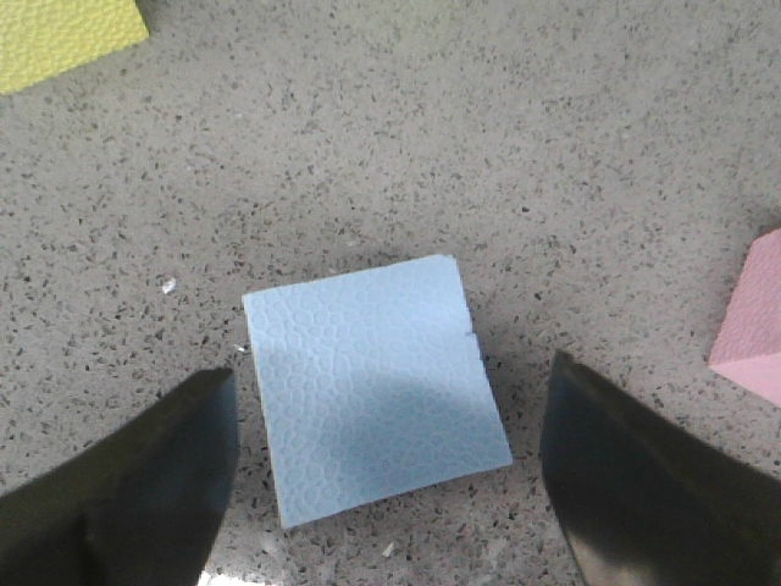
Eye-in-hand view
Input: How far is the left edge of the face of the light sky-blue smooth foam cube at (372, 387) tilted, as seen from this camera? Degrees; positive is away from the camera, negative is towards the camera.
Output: -4
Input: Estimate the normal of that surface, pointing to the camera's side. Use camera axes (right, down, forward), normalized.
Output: (0.09, -0.24, -0.97)
